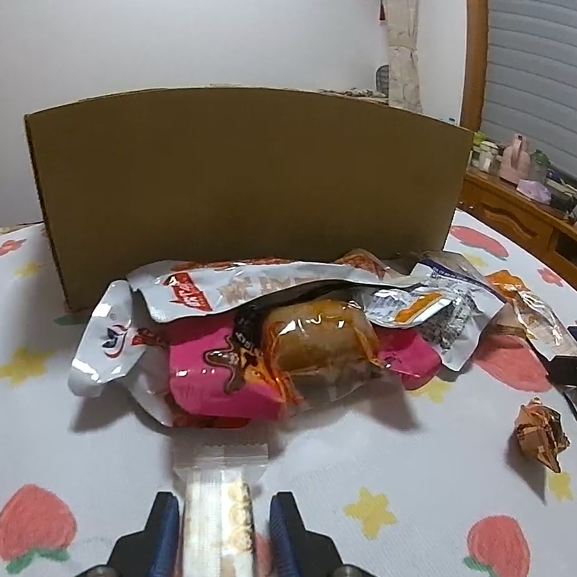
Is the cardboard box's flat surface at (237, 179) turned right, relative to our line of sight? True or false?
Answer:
true
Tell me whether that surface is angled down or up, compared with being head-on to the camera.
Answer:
down
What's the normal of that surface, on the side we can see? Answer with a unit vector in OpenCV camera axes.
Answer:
(0.44, 0.54, -0.72)
